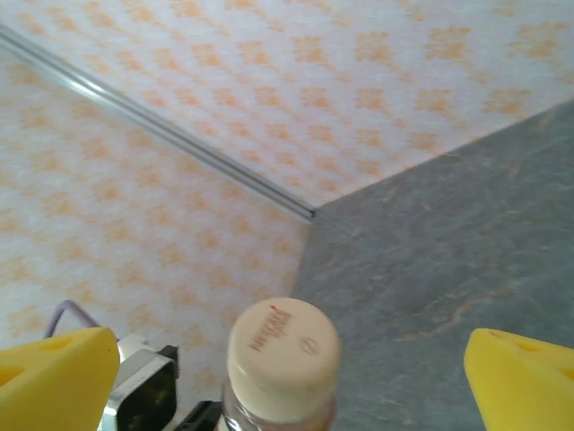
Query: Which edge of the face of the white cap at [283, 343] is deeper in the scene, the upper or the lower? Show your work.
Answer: Normal (right, down, forward): (0.02, -0.76, -0.65)
Result: The upper edge
